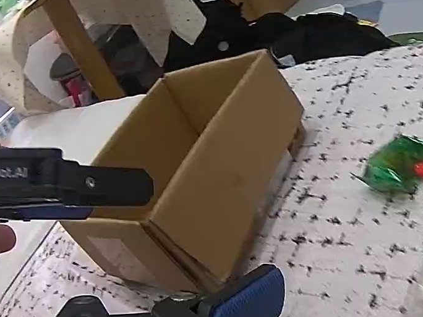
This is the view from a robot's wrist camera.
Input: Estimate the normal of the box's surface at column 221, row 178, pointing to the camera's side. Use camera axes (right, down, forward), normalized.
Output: (0.62, -0.16, -0.76)
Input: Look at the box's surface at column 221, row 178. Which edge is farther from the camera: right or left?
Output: right
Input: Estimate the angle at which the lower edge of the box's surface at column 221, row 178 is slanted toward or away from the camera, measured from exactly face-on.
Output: toward by 10 deg
